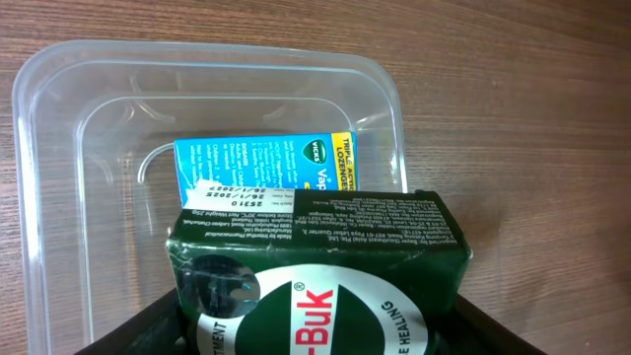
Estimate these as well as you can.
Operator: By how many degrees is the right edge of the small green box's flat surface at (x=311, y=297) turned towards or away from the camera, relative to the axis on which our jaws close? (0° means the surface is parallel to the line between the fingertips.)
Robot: 1° away
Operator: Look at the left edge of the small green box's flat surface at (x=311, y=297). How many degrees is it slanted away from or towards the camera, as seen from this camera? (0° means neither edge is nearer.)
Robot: 0°
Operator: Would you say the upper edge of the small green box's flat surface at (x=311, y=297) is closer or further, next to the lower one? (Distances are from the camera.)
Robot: Closer
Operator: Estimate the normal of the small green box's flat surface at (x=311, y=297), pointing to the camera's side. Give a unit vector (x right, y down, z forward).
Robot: [0.01, 0.39, -0.92]
